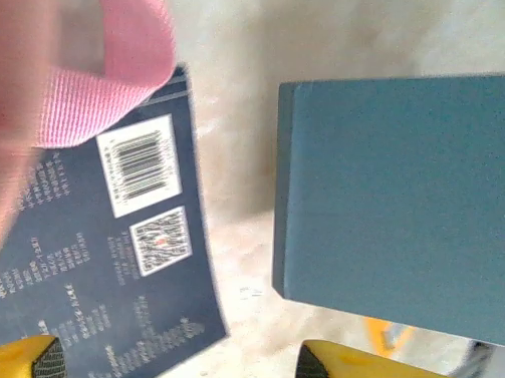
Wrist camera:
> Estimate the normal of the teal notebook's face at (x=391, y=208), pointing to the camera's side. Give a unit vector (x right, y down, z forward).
[-0.37, 0.21, -0.91]
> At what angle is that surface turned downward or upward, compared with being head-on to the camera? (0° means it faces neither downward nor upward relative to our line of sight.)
15° downward
